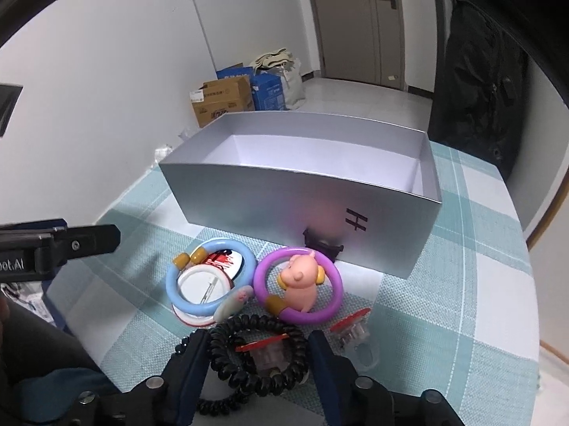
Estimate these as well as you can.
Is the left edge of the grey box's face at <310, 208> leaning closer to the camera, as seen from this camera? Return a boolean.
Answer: false
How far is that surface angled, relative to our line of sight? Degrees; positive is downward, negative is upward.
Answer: 41
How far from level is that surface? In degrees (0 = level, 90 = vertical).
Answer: 89°
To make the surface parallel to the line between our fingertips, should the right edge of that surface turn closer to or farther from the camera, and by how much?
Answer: turn it 25° farther from the camera
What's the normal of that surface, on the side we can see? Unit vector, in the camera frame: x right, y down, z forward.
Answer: [-0.38, 0.64, -0.67]
